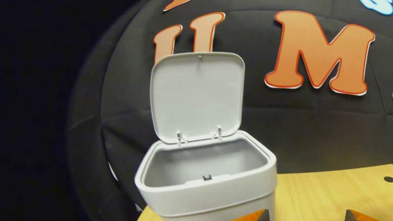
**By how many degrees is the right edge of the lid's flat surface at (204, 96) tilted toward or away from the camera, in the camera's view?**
away by 4 degrees

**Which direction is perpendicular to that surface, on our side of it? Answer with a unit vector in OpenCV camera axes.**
x=0.03, y=0.21, z=-0.98

